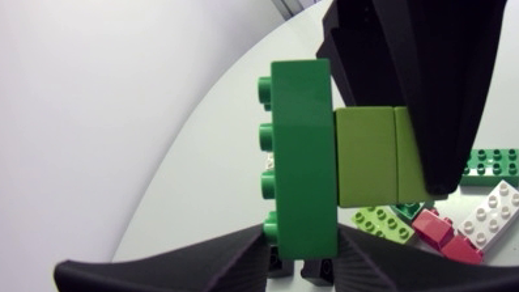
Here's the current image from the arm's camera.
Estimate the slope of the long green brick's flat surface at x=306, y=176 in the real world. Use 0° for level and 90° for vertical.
53 degrees.

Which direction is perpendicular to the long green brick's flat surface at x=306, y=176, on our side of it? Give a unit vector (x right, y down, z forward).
(-0.21, 0.06, -0.98)

